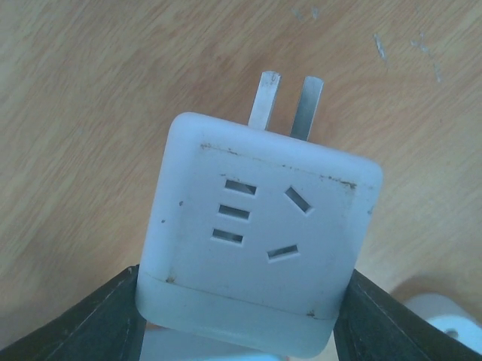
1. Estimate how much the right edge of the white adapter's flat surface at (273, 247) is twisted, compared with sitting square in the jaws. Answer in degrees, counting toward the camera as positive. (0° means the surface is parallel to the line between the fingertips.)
1
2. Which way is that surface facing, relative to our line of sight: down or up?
down
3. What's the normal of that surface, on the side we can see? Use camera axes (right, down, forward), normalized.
[-0.01, 0.10, -0.99]
